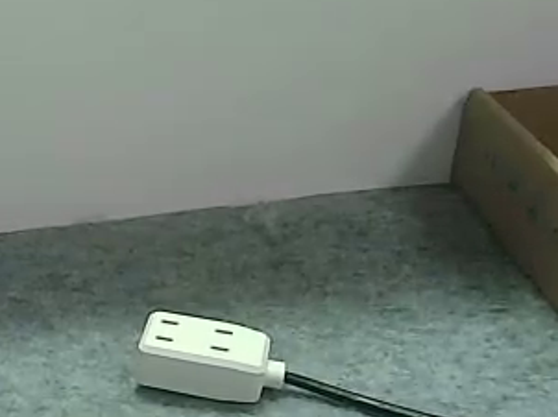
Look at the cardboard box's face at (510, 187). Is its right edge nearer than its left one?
yes
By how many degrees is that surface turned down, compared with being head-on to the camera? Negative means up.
3
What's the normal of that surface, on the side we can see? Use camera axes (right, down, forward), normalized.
(-0.98, 0.04, -0.18)
